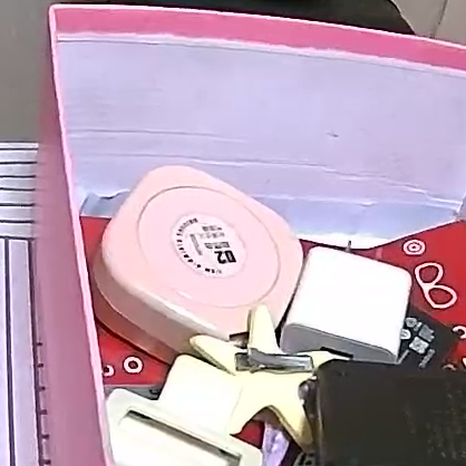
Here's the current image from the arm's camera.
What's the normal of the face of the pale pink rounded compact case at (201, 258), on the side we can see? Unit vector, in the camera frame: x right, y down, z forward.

(0.35, -0.61, -0.72)

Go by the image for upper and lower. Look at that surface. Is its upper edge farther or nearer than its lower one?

Farther.

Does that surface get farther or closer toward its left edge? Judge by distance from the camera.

Closer.

